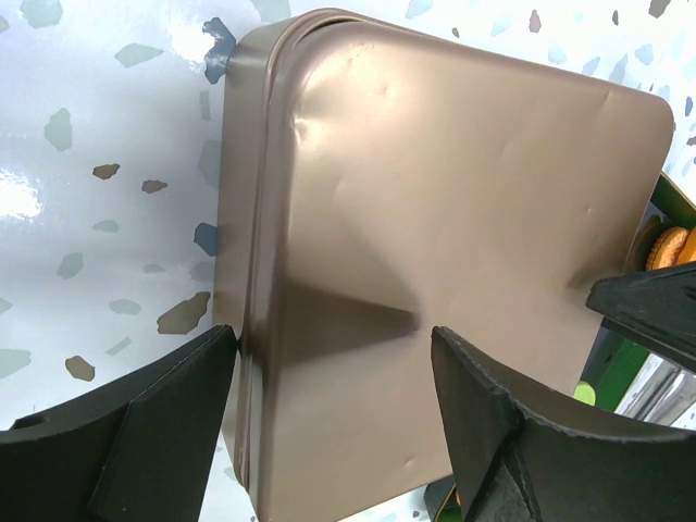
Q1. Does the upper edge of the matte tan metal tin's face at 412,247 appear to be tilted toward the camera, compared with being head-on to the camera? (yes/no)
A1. Yes

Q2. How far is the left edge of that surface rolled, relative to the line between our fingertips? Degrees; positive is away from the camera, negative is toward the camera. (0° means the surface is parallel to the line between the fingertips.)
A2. -28

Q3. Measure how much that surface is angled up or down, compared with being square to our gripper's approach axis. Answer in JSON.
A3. {"direction": "up", "degrees": 25}

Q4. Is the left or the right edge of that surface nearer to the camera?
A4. Left

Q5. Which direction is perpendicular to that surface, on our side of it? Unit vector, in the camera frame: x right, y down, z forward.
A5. (0.46, 0.34, -0.82)

